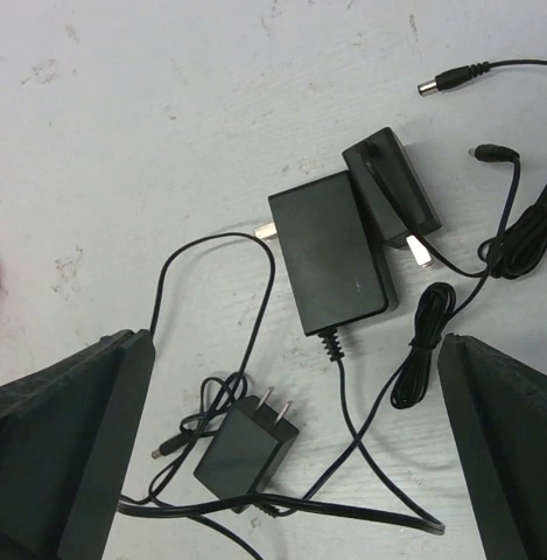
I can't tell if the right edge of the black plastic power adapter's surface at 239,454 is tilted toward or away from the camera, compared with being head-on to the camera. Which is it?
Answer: Toward.
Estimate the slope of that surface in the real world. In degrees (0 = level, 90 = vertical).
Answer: 1°.
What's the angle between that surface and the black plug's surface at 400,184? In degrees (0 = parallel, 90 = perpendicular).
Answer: 2°.
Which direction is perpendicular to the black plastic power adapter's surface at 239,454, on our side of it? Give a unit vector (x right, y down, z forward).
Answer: x=-0.41, y=-0.04, z=-0.91
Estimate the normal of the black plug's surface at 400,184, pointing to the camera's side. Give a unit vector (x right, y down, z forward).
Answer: x=-0.39, y=-0.04, z=-0.92
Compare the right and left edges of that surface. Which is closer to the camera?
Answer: Right.
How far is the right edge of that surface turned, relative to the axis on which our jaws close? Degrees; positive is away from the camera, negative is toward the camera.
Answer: -20
